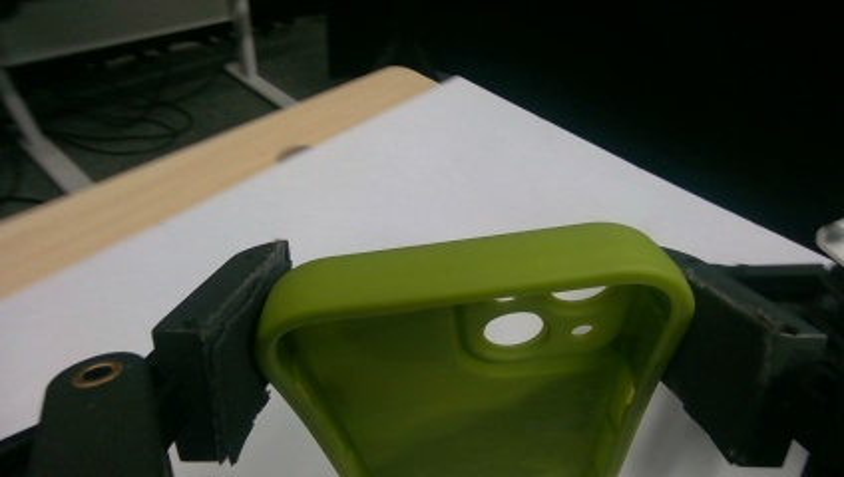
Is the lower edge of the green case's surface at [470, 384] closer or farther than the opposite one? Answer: farther
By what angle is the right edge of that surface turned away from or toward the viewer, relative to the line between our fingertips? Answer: 2° away
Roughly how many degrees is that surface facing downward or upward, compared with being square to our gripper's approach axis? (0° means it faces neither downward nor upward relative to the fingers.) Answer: 17° down
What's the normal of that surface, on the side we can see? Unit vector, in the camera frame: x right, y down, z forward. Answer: (0.04, 0.58, -0.81)
